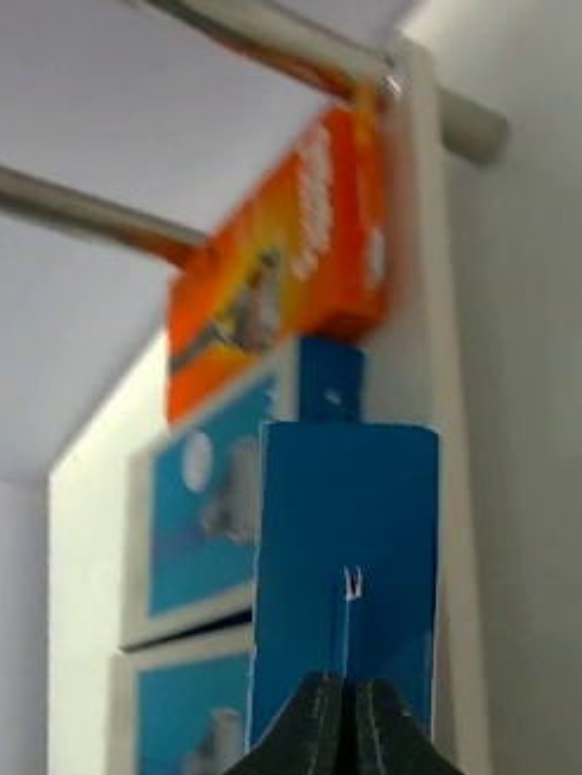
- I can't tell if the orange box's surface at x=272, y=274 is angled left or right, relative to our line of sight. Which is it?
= left
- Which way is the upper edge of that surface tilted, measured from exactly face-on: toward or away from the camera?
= away
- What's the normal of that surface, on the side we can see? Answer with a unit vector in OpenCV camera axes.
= [-0.85, -0.24, -0.47]
